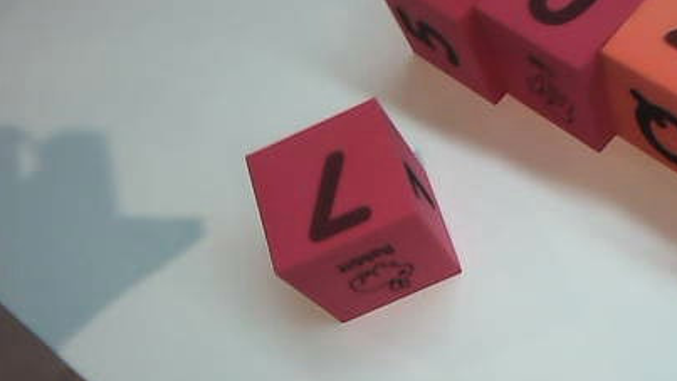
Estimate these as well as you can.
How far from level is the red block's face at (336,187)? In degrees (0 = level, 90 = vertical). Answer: 1°
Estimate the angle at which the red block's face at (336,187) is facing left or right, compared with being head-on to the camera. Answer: Left by 27°
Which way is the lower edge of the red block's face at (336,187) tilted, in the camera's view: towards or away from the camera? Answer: Towards the camera
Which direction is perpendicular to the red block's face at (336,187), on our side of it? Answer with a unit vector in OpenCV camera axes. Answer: (-0.39, -0.48, -0.78)
